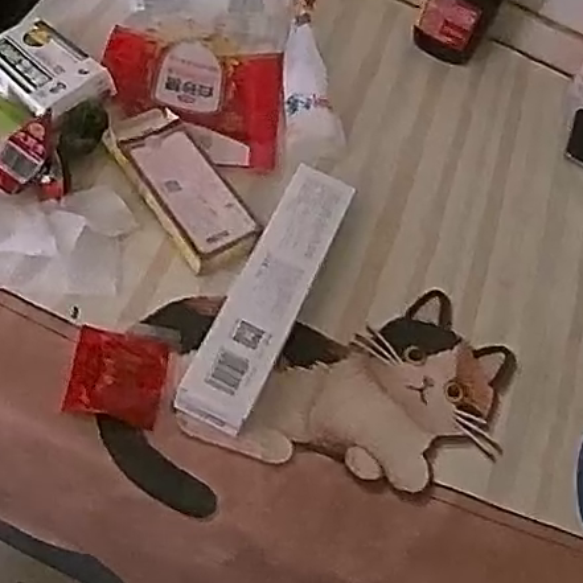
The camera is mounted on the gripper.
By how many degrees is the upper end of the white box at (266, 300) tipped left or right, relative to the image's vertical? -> right by 27°
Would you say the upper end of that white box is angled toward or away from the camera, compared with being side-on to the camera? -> away from the camera
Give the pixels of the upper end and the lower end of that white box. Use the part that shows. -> (328, 174) and (202, 424)
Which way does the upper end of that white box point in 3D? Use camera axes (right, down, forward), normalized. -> [0.36, -0.76, 0.54]
